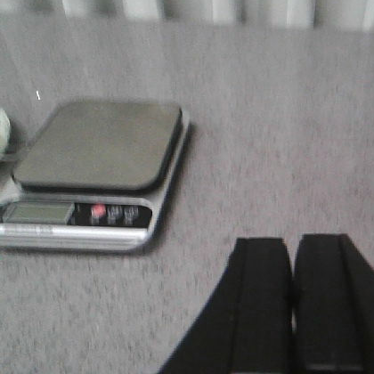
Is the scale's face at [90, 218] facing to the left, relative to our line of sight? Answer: Yep.
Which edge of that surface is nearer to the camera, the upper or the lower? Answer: Lower.
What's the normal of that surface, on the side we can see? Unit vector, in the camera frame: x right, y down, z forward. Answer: x=-0.13, y=-0.62, z=-0.77
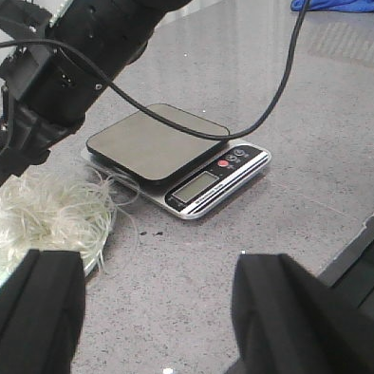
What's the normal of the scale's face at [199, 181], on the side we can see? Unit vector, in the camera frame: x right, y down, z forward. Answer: x=0.01, y=-0.75, z=-0.66
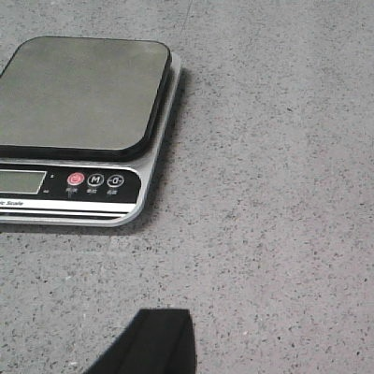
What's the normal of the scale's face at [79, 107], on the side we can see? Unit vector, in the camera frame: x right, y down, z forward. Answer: x=-0.14, y=-0.63, z=-0.76
